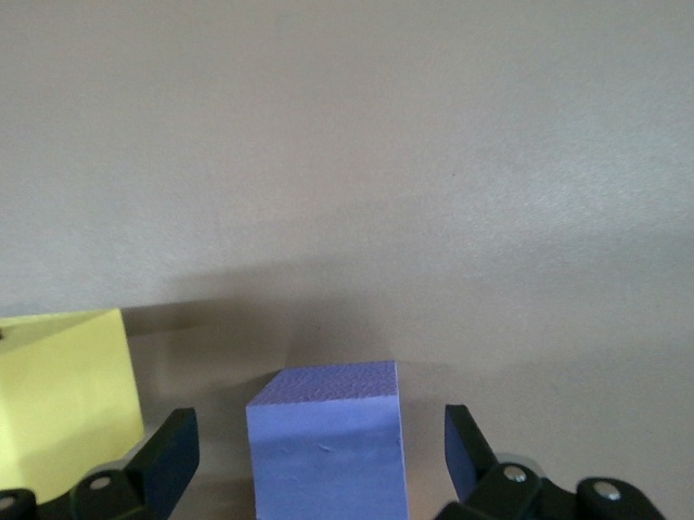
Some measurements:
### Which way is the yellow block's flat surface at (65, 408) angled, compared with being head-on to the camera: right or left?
Right.

